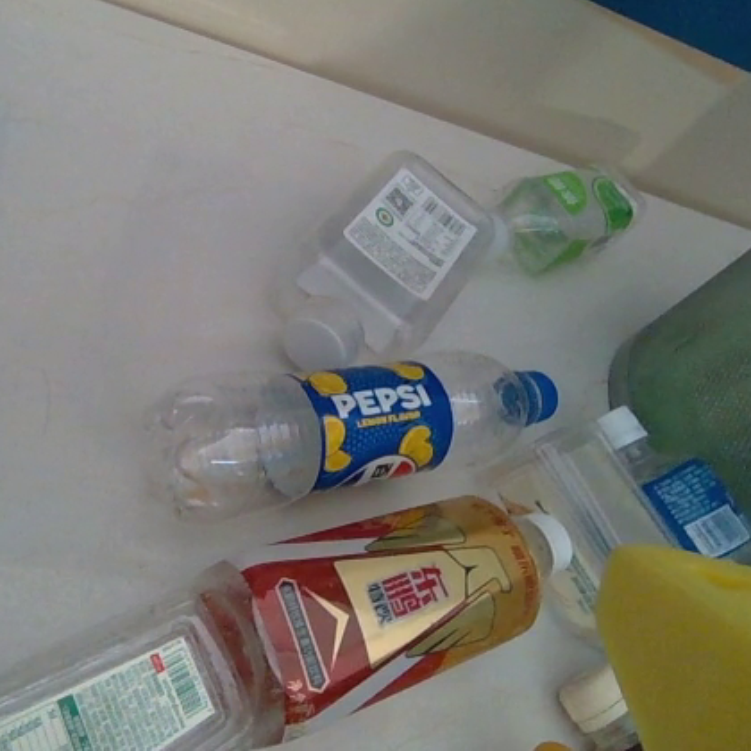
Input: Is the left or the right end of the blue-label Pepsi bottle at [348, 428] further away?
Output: Right
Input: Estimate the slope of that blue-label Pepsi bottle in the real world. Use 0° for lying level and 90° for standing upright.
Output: 1 degree
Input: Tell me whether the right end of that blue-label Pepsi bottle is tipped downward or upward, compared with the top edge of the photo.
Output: Up
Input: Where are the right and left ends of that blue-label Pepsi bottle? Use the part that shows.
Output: [556, 390] and [152, 463]
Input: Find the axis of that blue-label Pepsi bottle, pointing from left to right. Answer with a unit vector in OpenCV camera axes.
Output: x=0.79, y=-0.12, z=0.60
